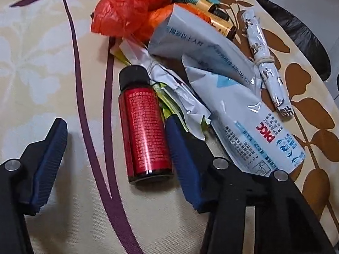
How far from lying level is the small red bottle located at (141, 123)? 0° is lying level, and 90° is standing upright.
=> 1°
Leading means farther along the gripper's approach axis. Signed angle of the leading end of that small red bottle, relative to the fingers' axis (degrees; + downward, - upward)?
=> -34
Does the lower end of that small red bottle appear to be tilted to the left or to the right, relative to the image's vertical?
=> To the right
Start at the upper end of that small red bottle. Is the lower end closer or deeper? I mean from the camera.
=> Closer
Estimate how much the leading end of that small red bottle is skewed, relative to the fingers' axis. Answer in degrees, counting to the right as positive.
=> -7
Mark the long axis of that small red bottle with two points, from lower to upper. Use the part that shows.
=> (151, 180) and (130, 65)
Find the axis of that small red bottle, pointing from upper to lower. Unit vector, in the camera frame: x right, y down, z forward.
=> x=0.23, y=0.90, z=-0.37
